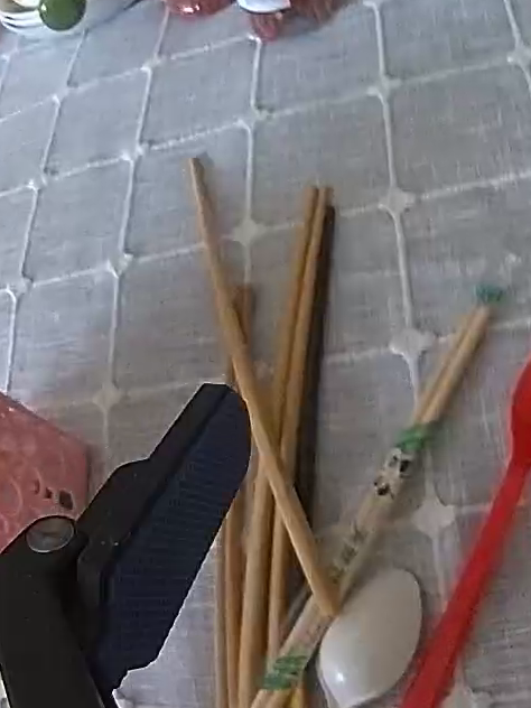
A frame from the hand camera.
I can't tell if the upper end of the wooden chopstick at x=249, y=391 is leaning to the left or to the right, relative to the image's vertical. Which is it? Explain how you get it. Ends: upper x=191, y=156; lower x=330, y=618
Result: left
